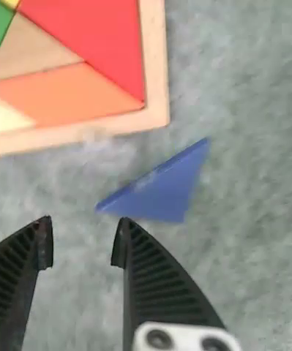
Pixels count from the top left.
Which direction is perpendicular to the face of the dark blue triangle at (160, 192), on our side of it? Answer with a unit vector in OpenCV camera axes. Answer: x=0.21, y=0.44, z=-0.88
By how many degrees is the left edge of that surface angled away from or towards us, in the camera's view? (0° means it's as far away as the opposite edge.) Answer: 16° towards
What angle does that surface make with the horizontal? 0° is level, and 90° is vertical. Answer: 2°
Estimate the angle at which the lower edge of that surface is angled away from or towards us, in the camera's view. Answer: 30° away
